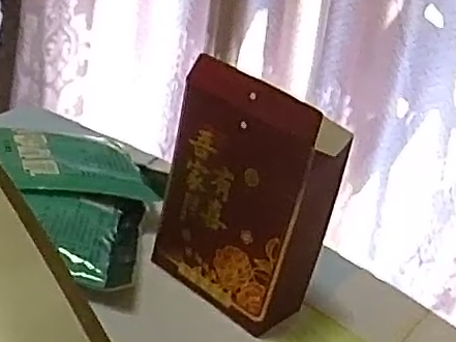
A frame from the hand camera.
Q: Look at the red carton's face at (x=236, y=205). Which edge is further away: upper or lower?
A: lower
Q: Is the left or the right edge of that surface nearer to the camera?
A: right
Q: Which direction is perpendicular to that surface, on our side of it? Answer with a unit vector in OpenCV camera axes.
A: x=-0.56, y=0.16, z=-0.82
